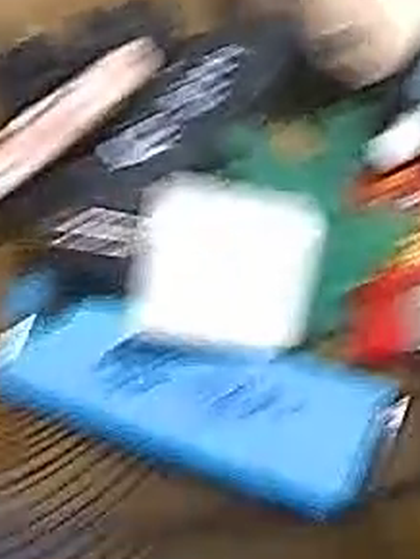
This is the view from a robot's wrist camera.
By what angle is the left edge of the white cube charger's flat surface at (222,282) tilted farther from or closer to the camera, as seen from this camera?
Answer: 4° closer to the camera
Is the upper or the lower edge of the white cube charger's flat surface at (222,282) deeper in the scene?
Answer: the lower edge
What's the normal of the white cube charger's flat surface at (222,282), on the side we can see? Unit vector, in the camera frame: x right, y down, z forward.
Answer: x=0.06, y=0.22, z=-0.97
